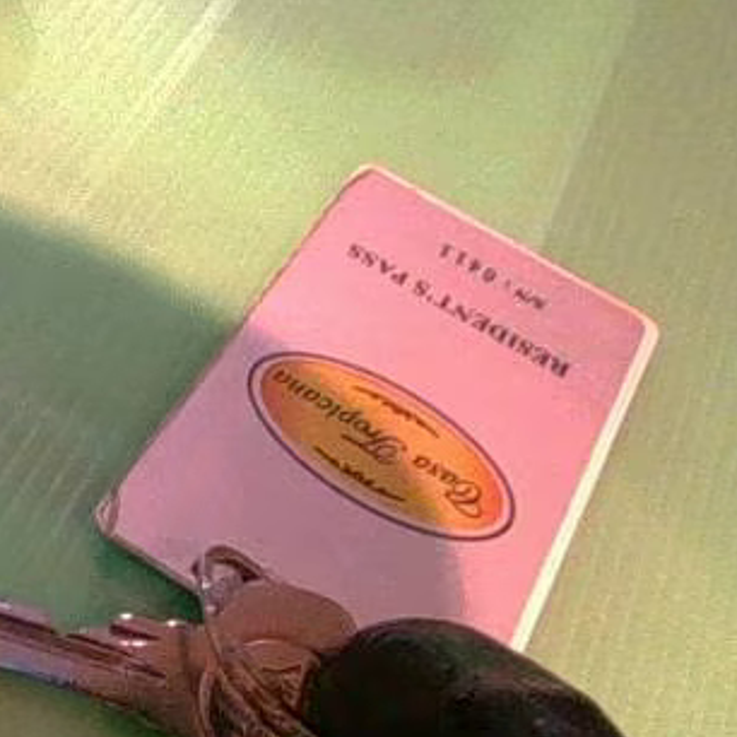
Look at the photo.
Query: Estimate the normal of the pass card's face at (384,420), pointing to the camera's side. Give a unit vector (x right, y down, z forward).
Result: [0.38, -0.60, -0.70]
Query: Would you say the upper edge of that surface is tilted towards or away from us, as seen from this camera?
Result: away
